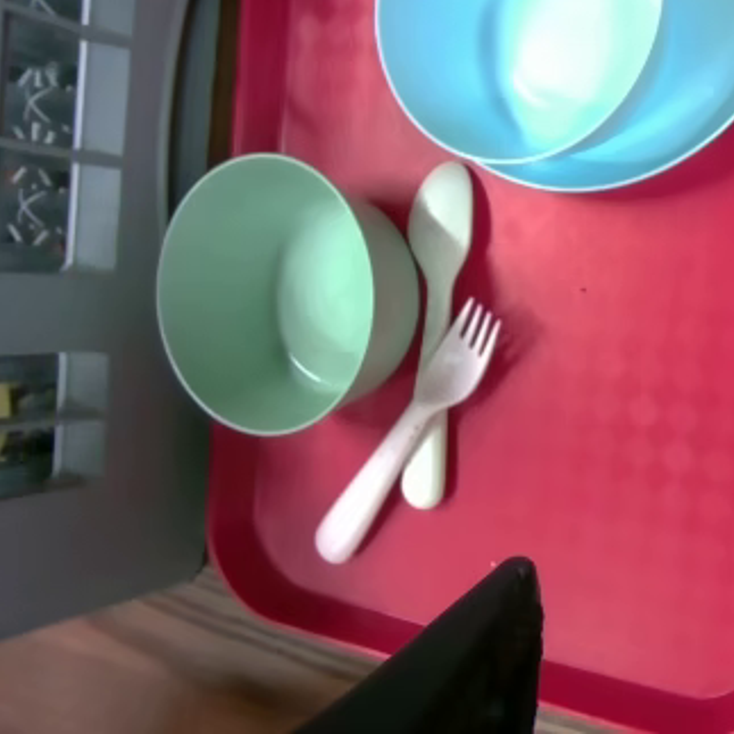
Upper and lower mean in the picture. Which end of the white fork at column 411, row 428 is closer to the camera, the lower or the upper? the upper end
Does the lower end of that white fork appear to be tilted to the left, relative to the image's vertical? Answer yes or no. yes
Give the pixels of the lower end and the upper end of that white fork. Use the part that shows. column 321, row 557 and column 493, row 313
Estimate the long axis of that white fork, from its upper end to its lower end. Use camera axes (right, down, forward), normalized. (-0.45, 0.74, 0.49)
